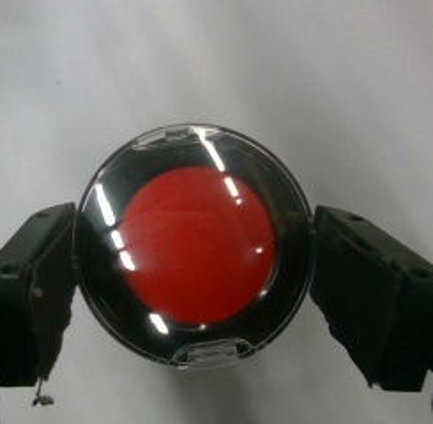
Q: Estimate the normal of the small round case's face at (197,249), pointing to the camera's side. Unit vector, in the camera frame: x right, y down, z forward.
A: (0.13, -0.07, -0.99)
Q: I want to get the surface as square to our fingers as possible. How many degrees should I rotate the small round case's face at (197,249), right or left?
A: turn it 2° right
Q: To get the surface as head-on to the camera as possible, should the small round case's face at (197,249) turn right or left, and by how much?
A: turn it 5° left
